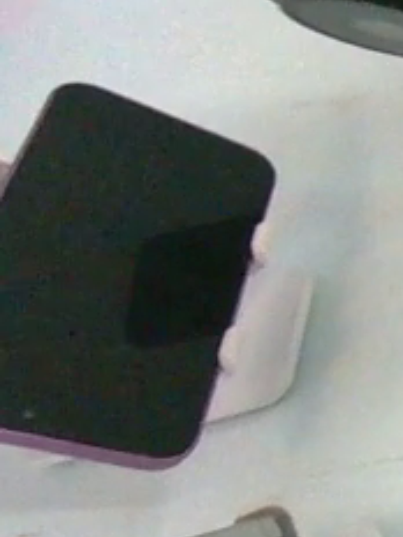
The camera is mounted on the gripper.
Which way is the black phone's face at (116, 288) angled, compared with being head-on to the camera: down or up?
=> up
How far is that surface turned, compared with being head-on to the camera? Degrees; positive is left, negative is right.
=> -20
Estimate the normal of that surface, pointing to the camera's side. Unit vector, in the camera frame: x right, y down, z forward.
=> (0.34, -0.52, -0.78)
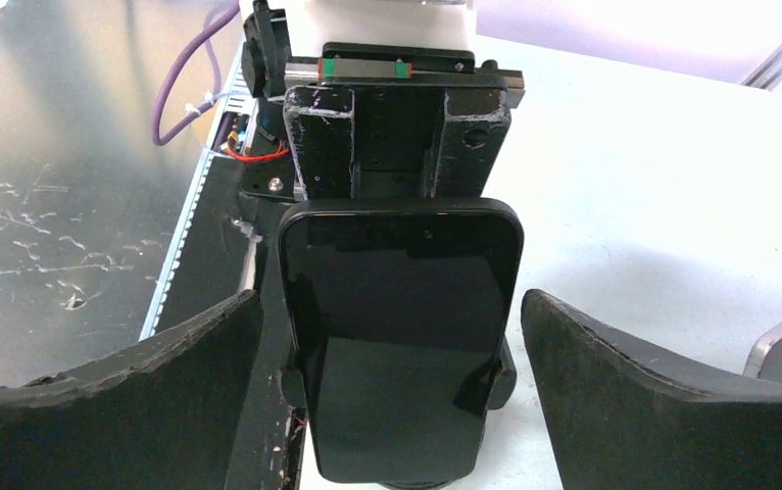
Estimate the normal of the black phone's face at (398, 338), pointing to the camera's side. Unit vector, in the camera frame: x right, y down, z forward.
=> (0.04, 0.55, -0.84)
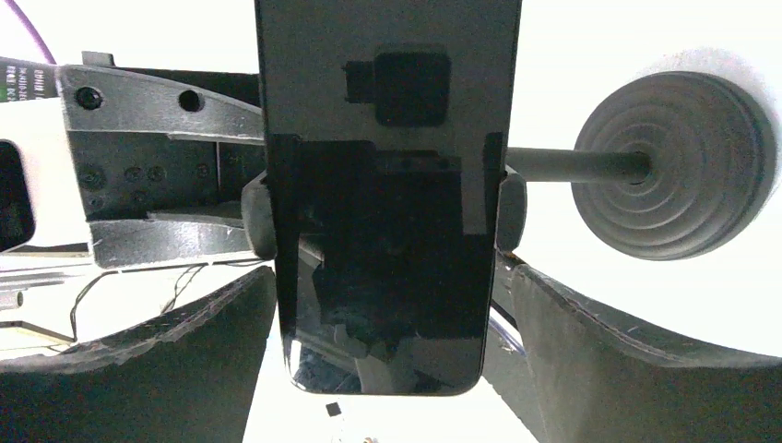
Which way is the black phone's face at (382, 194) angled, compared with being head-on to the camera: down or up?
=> down
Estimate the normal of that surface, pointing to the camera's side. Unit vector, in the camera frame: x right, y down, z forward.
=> (-0.02, 0.28, -0.96)
